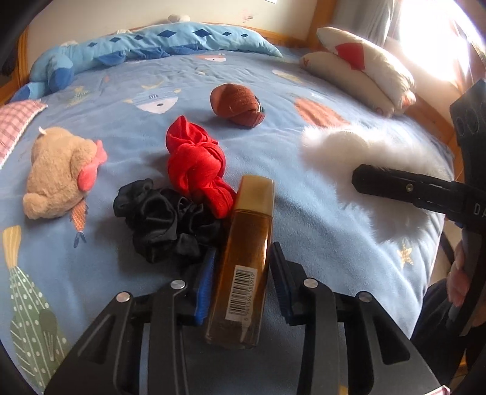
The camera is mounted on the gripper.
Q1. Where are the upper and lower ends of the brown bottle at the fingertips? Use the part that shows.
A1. (257,175) and (229,348)

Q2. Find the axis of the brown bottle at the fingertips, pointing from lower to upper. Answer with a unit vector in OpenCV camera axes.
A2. (0.16, -0.79, 0.59)

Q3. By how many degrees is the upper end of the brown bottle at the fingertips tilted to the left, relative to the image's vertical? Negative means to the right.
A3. -9

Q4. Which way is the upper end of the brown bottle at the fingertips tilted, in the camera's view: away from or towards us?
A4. away

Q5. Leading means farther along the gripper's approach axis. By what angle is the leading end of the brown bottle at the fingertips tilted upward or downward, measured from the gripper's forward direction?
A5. up by 40°

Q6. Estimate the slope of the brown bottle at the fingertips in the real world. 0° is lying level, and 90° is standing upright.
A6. 5°

